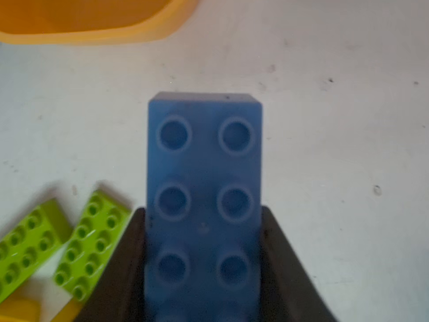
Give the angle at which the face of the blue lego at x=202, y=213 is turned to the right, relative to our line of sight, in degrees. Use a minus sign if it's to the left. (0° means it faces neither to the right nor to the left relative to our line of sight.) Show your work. Normal (right, down, forward): (0.05, 0.27, -0.96)
Result: 1
